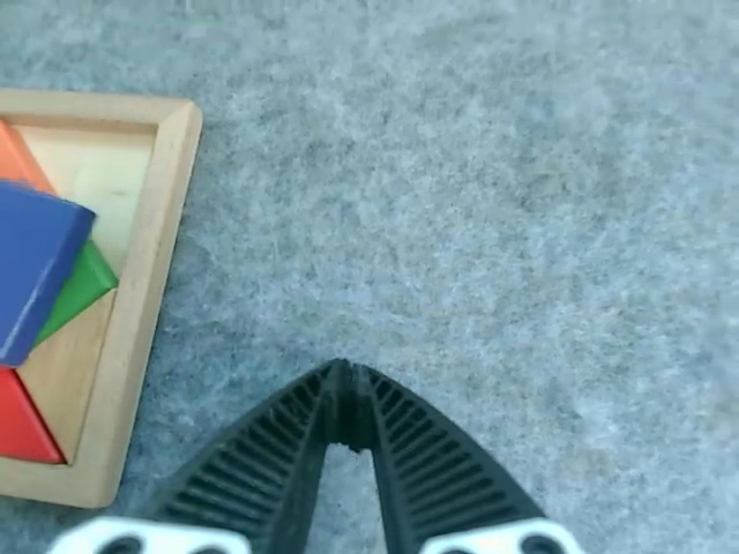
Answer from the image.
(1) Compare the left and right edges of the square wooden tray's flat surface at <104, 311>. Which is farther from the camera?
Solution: the left edge
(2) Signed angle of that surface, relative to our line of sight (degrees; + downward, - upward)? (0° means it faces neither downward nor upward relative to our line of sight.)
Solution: -13
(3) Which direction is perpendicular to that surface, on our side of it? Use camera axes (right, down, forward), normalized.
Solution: [-0.10, -0.25, -0.96]
